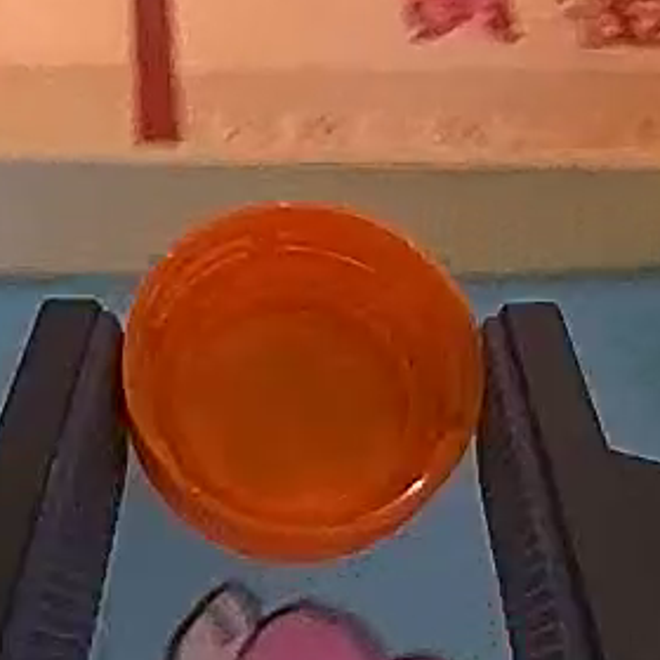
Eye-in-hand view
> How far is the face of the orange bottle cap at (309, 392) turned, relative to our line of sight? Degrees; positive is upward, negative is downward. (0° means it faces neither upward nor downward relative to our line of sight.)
3
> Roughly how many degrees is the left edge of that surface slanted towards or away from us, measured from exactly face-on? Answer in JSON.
{"direction": "towards", "degrees": 7}
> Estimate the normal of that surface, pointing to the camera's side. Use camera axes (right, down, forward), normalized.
(0.14, -0.10, -0.99)
